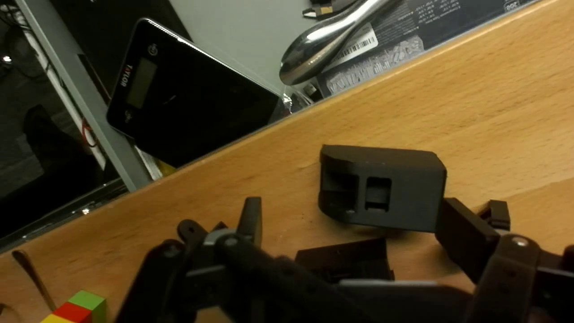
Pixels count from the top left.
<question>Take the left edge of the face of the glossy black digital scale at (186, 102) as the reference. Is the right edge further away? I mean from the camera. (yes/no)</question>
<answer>no</answer>
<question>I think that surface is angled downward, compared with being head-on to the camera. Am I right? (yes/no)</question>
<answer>yes</answer>
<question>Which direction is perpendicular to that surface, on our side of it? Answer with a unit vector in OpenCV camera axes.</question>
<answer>x=-0.19, y=0.29, z=-0.94</answer>
